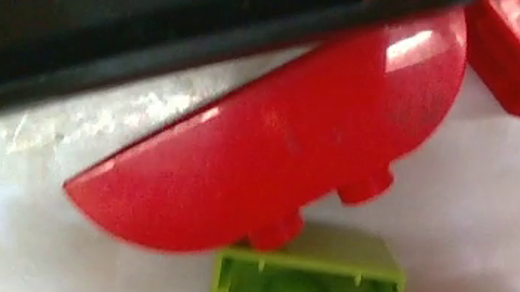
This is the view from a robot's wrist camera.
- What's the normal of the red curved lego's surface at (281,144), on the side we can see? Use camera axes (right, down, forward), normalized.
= [-0.03, 0.20, -0.98]
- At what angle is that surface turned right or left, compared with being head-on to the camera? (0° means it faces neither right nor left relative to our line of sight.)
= 0°
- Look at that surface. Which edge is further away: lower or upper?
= lower
